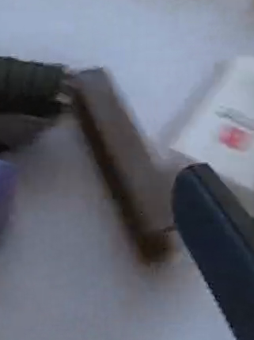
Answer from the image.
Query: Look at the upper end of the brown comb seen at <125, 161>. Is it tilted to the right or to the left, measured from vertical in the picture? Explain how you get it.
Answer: Ends: upper <82, 65>; lower <165, 258>
Result: To the left.
